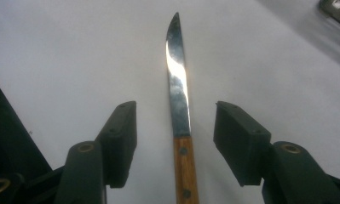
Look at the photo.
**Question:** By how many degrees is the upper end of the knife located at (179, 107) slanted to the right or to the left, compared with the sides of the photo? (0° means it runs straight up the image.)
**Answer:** Left by 5°.

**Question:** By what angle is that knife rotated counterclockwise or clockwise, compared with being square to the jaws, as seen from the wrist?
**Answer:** CCW by 3°.

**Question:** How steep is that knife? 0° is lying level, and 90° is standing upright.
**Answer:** 6°.

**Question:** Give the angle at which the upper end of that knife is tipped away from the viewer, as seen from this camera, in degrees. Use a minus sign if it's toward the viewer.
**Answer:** 22

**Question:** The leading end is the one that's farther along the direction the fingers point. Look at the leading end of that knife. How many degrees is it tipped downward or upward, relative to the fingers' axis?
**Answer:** Up by 53°.

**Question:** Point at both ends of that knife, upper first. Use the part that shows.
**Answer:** (171, 13) and (188, 203)

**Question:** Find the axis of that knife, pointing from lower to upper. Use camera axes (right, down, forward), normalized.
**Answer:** [-0.06, -0.94, 0.33]

